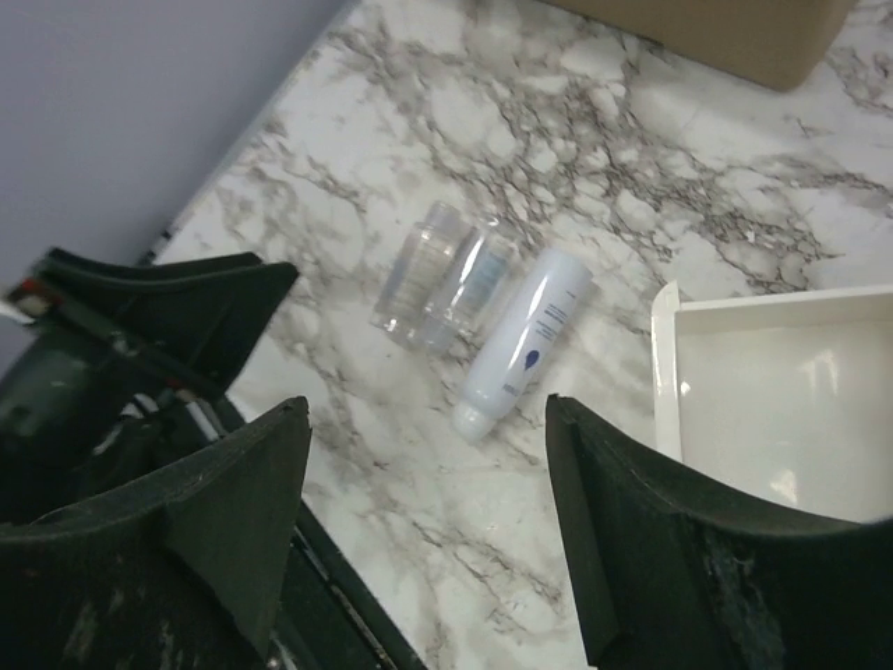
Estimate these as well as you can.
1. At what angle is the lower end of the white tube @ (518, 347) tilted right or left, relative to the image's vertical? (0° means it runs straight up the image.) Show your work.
Ends: lower (463, 437); upper (573, 256)
Result: Left by 31°
